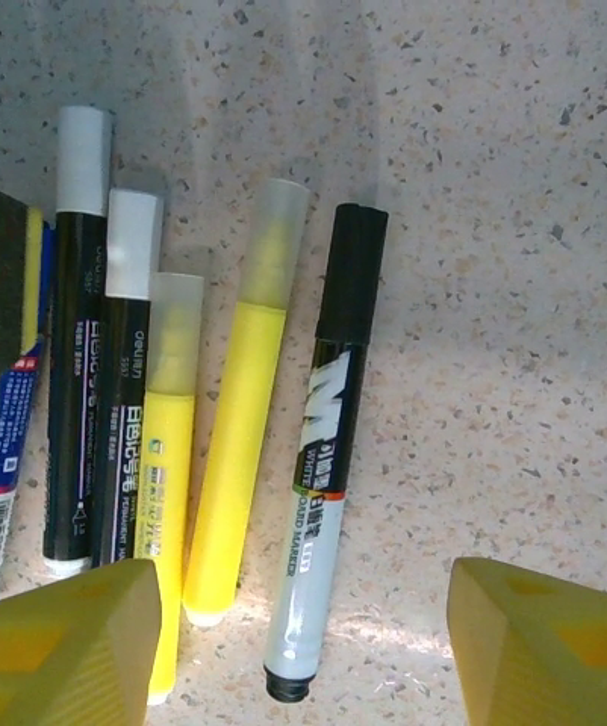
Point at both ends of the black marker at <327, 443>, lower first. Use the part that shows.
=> <288, 702> and <361, 205>
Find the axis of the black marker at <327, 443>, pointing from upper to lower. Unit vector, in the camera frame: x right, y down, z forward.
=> x=-0.14, y=0.99, z=0.07
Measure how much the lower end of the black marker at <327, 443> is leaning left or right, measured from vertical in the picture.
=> left by 8°
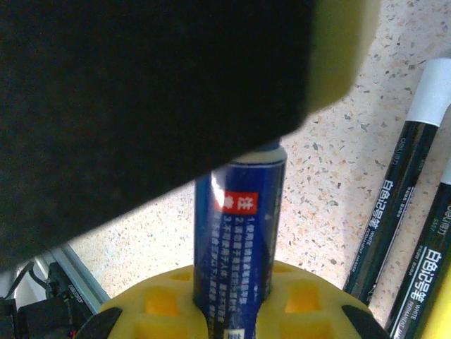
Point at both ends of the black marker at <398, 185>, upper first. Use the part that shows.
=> <448, 58> and <353, 298>
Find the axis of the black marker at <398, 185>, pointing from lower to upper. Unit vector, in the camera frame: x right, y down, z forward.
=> x=0.26, y=-0.95, z=-0.18
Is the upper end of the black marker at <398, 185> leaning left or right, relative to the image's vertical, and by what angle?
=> right by 22°
